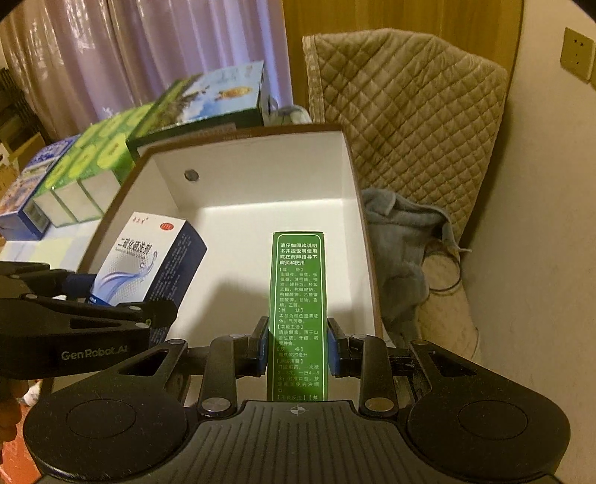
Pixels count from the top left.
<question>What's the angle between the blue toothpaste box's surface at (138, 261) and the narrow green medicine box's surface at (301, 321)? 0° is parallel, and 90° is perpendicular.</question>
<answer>5 deg</answer>
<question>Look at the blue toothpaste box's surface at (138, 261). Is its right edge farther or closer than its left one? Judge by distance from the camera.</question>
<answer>Closer</answer>
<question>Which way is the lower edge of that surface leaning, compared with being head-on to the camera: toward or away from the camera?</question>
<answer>Toward</answer>
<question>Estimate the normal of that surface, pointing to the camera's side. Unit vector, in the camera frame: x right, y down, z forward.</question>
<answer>[-0.10, -0.57, -0.82]</answer>
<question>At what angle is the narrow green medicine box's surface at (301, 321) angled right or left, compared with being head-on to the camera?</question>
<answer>1 deg left</answer>
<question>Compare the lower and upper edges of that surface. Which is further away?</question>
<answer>Upper</answer>
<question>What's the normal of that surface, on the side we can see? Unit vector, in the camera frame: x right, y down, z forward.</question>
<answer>[-0.03, -0.52, -0.85]</answer>
